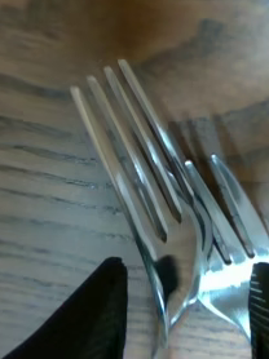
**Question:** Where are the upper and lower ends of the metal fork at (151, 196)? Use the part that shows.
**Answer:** (107, 64) and (199, 338)

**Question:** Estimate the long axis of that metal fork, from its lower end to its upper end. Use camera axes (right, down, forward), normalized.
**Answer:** x=-0.30, y=-0.85, z=-0.43

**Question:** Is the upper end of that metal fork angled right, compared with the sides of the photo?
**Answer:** No

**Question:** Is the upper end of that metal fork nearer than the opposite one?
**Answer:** Yes

